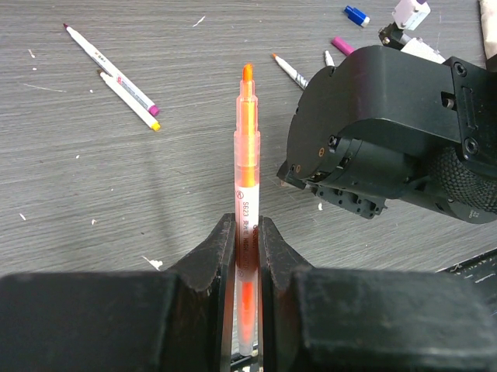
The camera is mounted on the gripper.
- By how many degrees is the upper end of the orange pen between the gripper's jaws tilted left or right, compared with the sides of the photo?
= 0°
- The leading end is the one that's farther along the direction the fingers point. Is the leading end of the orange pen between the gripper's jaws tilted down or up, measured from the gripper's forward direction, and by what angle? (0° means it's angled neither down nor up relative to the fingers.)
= Up by 63°
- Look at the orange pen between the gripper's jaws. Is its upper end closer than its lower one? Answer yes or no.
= Yes
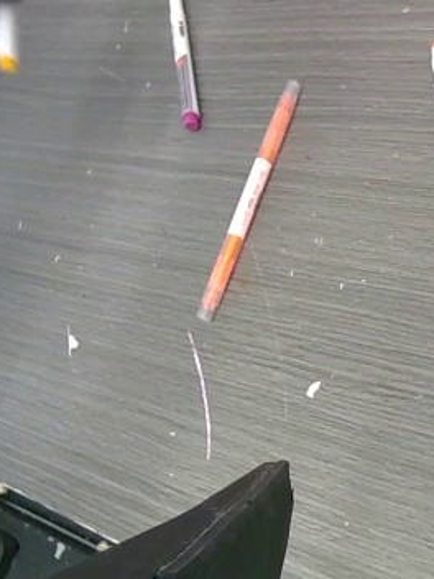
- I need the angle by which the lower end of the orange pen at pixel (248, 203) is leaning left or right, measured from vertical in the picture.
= Left by 21°
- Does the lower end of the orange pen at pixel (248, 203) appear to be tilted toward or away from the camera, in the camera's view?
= Toward the camera
